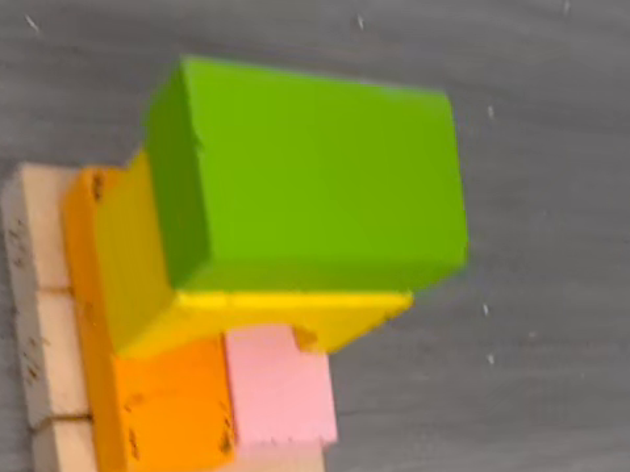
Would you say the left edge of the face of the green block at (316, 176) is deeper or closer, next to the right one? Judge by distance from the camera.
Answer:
Closer.
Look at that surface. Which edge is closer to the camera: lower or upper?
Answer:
The lower edge.
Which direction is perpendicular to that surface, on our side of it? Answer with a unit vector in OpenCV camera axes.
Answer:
[0.61, -0.36, -0.71]
